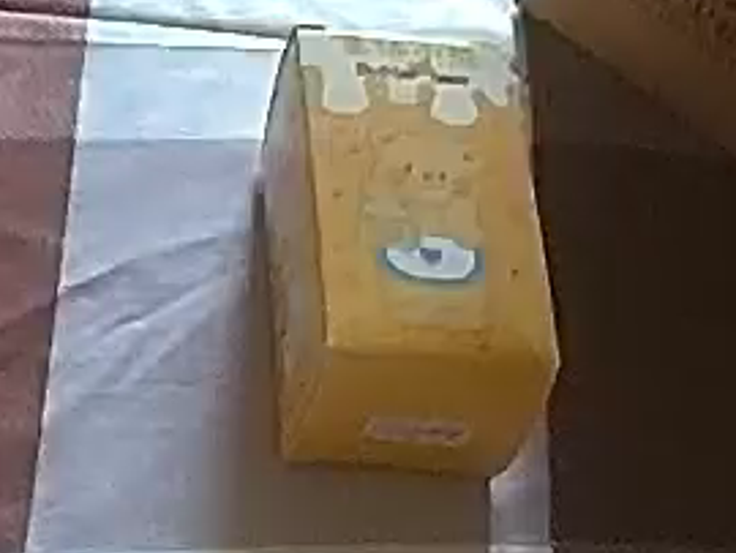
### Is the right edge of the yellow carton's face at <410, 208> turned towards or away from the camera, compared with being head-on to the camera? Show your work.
Normal (right, down, forward): [0.21, -0.55, -0.81]
Result: away

